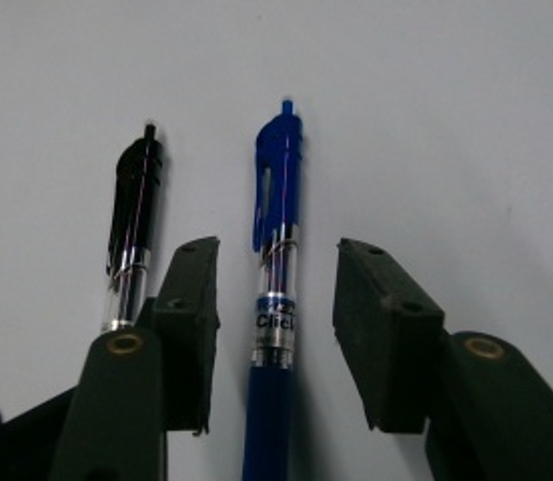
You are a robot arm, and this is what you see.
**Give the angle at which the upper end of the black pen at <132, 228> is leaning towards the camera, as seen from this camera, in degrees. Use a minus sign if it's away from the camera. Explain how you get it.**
Ends: upper <145, 123>; lower <119, 333>
Axis, lower to upper (right, down, forward): (-0.03, -0.91, 0.41)
Result: -27

